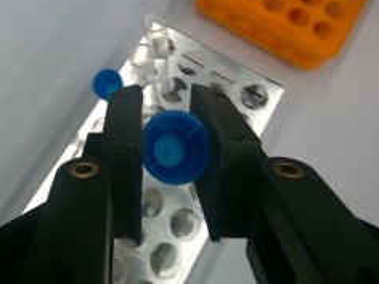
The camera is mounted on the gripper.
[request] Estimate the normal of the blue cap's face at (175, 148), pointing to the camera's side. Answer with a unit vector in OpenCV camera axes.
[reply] x=0.05, y=0.10, z=-0.99
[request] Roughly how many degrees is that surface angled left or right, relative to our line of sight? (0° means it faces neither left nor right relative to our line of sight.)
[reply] 0 degrees
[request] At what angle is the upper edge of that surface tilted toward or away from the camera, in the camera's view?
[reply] 7 degrees toward
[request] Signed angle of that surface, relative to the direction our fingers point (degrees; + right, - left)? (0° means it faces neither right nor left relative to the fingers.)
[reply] -7
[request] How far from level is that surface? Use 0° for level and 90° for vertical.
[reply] 17 degrees
